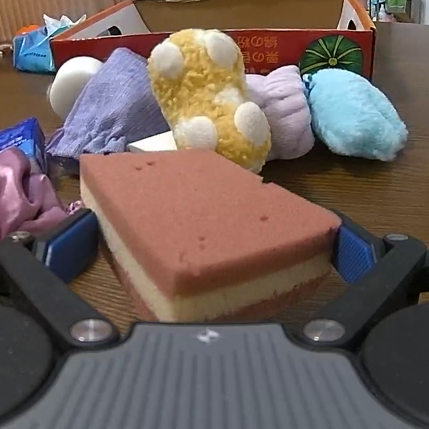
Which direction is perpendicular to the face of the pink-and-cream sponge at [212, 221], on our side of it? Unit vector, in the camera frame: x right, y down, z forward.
(0.08, -0.85, -0.53)
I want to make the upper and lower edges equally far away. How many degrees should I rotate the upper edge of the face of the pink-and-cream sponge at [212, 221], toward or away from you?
turn it 57 degrees toward me
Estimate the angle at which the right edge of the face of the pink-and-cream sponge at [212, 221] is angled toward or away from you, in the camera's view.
9 degrees away
